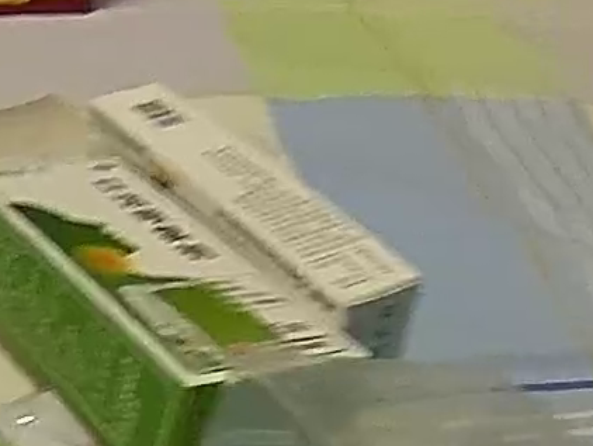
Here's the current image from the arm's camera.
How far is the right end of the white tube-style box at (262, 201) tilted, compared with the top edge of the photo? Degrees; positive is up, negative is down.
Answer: -36
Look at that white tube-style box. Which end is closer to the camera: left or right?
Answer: right
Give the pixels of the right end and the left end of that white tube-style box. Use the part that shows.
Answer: (414, 319) and (104, 91)
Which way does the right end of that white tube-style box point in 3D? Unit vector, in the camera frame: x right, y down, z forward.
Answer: [0.64, 0.48, -0.60]
